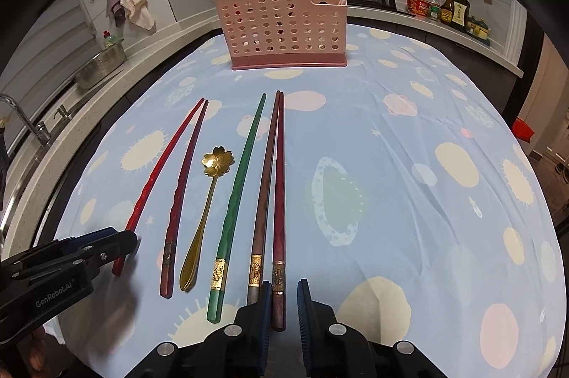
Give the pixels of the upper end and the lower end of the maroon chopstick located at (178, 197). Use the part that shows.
(207, 100) and (165, 298)
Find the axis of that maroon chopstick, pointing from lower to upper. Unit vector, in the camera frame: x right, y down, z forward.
[-0.08, -0.78, 0.61]
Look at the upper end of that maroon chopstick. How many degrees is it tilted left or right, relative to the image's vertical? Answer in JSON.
{"direction": "right", "degrees": 12}
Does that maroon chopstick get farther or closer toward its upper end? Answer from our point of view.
Farther.
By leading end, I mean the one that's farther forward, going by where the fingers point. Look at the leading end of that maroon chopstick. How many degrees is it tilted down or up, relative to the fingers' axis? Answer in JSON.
{"direction": "up", "degrees": 49}
